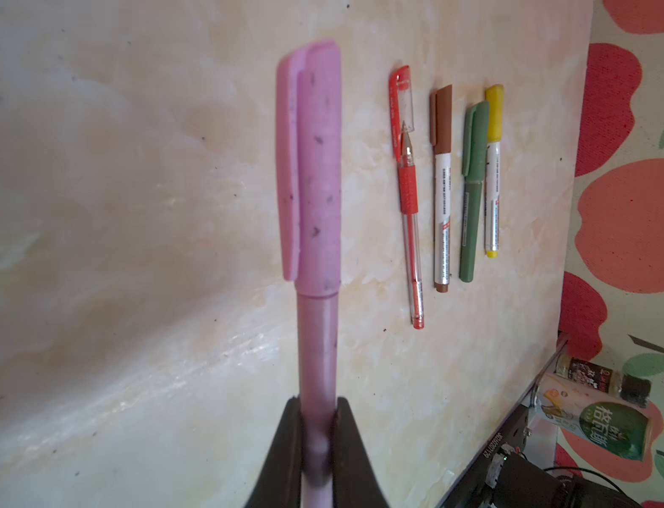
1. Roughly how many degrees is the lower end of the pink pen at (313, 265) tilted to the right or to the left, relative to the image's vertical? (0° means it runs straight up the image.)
3° right
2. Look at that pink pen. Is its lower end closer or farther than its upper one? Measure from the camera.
farther
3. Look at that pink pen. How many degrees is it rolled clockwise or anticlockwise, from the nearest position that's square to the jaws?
3° anticlockwise
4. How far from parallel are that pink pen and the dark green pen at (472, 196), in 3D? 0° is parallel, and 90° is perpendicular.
1°
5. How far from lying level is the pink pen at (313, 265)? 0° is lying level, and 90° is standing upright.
1°
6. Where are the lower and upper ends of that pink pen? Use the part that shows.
(324, 507) and (302, 41)
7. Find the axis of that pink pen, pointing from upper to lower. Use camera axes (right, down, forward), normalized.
[0.03, 0.97, 0.25]
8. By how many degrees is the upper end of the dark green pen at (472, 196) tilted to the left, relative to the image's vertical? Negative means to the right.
-4
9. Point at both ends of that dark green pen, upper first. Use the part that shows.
(477, 102) and (466, 282)
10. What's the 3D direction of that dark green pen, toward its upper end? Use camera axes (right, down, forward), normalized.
[-0.04, -0.97, -0.25]
